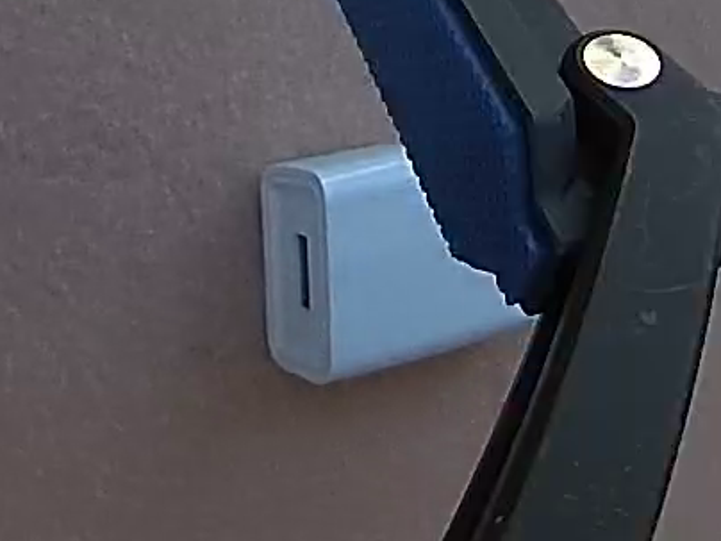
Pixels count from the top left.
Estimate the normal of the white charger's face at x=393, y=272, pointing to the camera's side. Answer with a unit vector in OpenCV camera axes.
x=0.49, y=0.15, z=-0.86
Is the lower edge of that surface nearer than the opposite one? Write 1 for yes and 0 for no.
0
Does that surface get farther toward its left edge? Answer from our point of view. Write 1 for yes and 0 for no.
0
